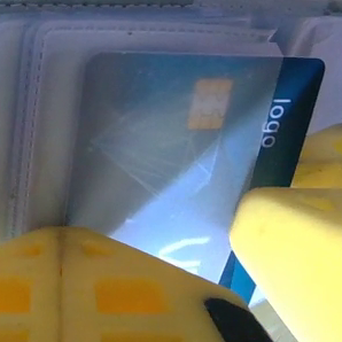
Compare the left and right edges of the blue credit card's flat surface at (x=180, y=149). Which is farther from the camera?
the right edge

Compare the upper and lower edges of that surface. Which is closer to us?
the upper edge

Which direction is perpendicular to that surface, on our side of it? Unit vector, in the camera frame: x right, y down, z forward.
[0.48, 0.51, -0.72]

